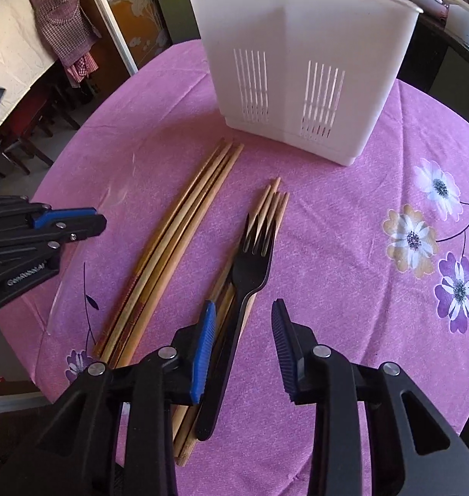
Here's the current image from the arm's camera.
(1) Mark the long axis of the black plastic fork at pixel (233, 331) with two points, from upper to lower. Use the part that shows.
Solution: (264, 219) and (199, 440)
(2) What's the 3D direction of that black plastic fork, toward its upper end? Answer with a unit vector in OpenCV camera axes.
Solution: (0.28, -0.92, 0.28)
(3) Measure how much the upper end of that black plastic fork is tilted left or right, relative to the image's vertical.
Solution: 16° right
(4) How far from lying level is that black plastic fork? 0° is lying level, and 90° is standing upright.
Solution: 0°
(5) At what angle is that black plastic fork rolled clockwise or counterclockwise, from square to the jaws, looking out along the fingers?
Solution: 18° clockwise
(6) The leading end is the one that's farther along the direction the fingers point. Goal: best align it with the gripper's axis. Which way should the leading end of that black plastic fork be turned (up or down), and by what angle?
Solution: Turn it 59° down
